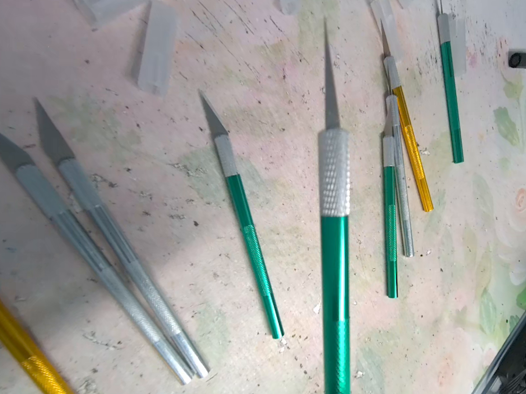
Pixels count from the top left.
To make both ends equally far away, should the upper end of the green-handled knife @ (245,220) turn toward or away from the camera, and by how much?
turn it 5 degrees away from the camera
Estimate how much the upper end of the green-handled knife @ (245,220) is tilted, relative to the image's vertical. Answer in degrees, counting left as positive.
16
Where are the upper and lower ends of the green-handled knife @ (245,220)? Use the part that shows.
(206,89) and (279,338)
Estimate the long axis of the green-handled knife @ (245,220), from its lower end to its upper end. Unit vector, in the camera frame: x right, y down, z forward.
[-0.27, -0.96, -0.03]
